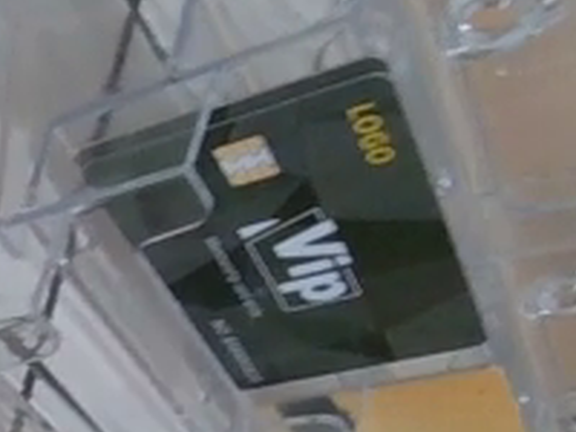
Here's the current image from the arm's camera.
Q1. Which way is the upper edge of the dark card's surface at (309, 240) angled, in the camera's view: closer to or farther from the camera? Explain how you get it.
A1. Normal (right, down, forward): [0.05, 0.77, -0.64]
Result: closer

